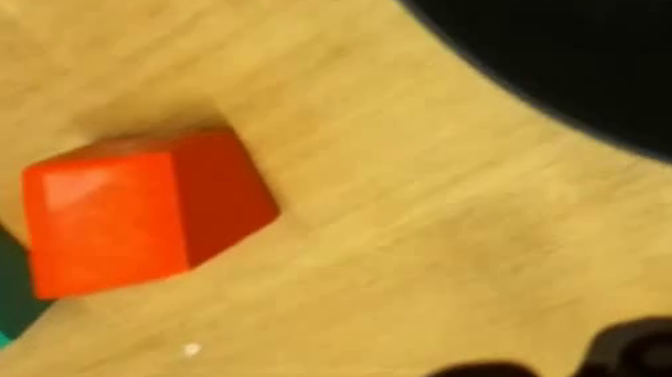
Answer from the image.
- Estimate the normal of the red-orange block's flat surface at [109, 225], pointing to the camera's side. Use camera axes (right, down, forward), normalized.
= x=-0.48, y=0.09, z=-0.87
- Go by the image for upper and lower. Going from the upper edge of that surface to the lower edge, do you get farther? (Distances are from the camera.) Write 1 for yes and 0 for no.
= 1
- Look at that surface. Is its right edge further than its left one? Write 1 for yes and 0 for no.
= 0
